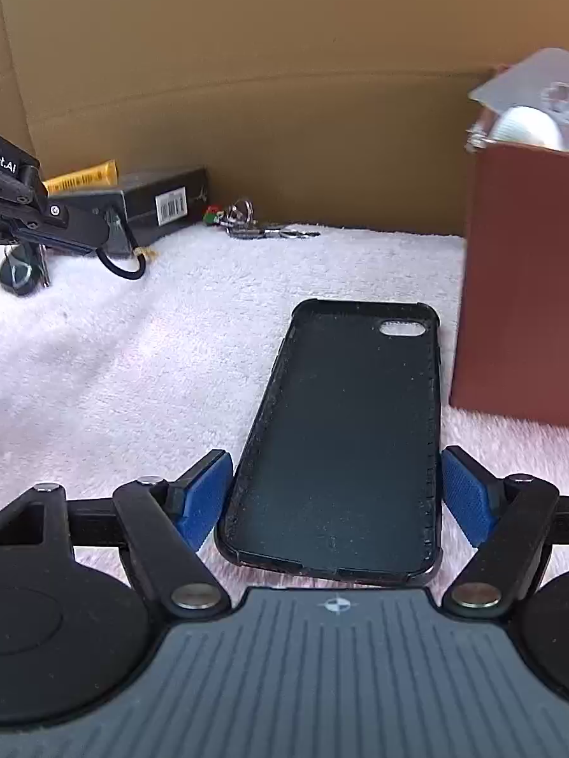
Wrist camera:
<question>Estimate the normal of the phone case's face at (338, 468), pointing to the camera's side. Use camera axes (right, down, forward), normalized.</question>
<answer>x=-0.14, y=-0.76, z=-0.64</answer>
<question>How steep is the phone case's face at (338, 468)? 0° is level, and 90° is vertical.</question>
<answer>4 deg</answer>
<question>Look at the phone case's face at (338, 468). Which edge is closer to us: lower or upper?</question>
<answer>The lower edge</answer>
